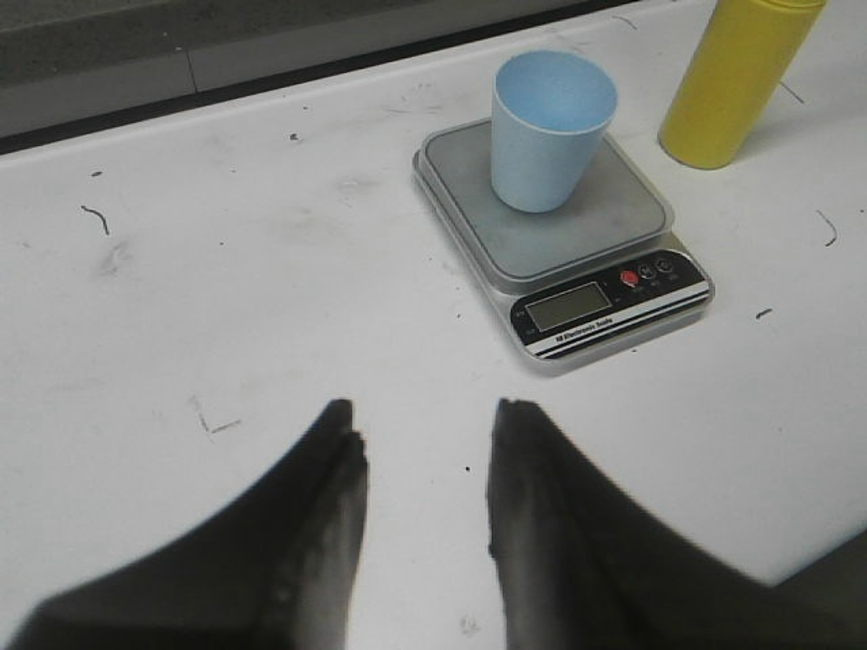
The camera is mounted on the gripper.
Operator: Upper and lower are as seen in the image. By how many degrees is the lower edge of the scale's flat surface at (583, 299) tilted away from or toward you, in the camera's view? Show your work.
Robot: Normal (right, down, forward): (0.13, -0.44, -0.89)
Result: 30° toward
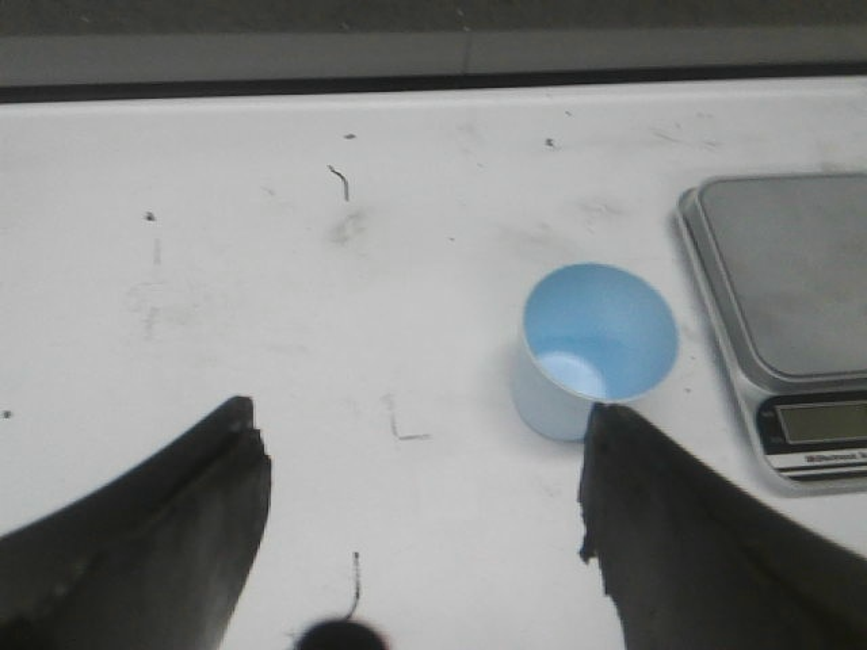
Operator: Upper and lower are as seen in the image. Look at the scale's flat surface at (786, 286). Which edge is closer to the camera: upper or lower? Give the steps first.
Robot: Normal (right, down, forward): (0.02, -0.46, -0.89)
Result: lower
